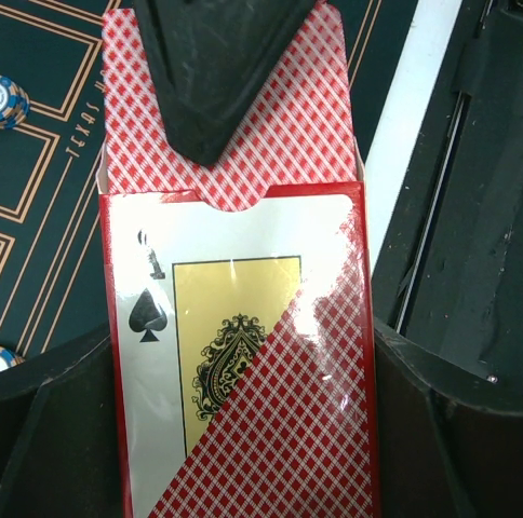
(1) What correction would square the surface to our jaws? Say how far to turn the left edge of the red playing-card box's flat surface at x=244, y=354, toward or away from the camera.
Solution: Turn it 4° away from the camera
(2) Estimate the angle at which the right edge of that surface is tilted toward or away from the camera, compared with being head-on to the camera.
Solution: 0°
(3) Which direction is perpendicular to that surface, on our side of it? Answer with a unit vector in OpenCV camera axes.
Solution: [0.04, -0.03, -1.00]
